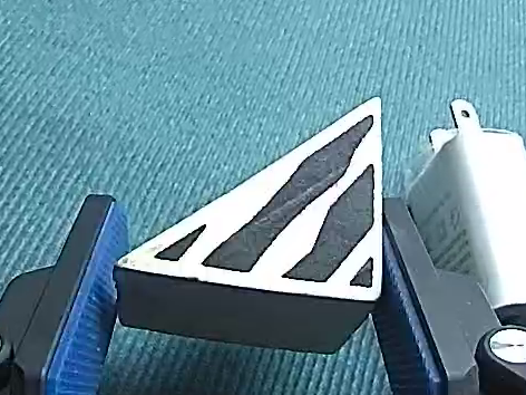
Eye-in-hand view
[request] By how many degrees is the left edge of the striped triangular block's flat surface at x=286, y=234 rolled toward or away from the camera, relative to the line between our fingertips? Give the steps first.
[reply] Normal (right, down, forward): [0.13, -0.51, -0.85]
Line between the fingertips: [1.00, 0.00, 0.05]
Result: Toward the camera by 5°.
